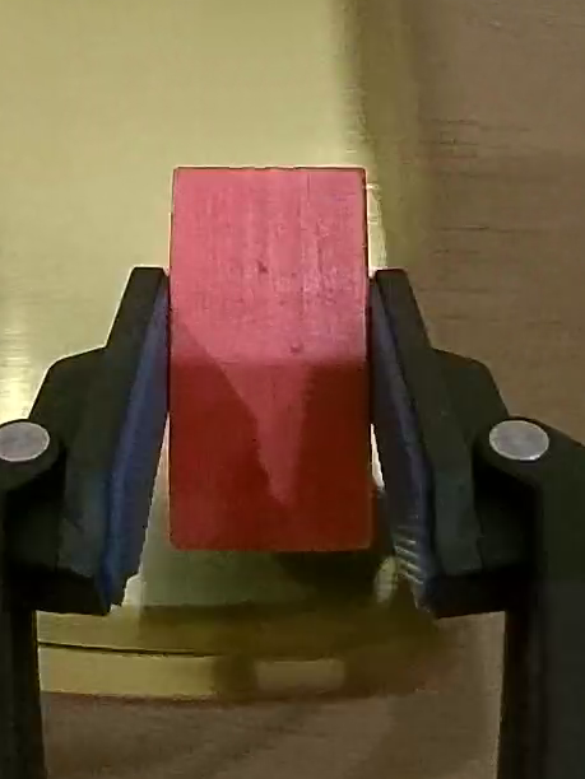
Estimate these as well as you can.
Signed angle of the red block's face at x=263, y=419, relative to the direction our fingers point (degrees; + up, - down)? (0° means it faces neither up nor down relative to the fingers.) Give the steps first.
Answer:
Normal (right, down, forward): (-0.02, 0.04, -1.00)
Fingers: (-0.03, -0.59, 0.80)
Result: 34
